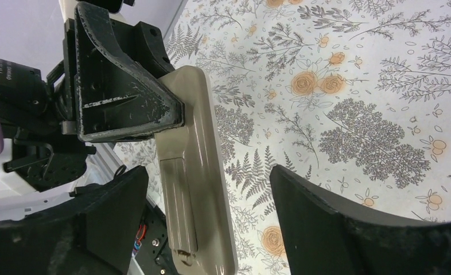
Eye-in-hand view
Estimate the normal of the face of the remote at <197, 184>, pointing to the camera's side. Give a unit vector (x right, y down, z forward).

(-0.29, 0.00, -0.96)

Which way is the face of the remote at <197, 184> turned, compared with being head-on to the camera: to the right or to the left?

Left.

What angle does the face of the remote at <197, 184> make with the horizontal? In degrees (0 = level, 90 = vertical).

21°.

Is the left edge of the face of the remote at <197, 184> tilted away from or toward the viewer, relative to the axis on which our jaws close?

Away.

